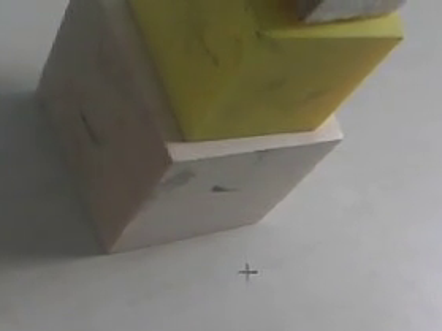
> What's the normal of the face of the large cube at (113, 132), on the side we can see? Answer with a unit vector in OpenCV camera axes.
x=-0.83, y=0.14, z=-0.53
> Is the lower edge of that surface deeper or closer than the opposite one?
Deeper
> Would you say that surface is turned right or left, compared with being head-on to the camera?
Left
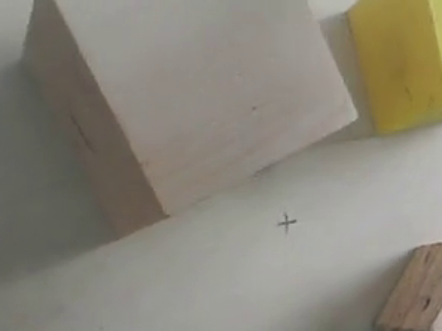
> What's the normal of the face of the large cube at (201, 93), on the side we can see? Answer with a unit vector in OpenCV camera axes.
x=0.33, y=-0.17, z=-0.93
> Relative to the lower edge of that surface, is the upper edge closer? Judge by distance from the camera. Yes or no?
No
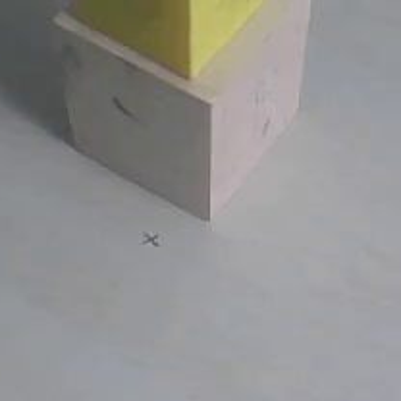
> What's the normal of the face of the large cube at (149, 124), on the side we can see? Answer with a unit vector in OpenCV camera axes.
x=-0.55, y=0.66, z=-0.51
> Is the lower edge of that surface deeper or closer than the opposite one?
Deeper
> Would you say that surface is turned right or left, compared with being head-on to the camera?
Left
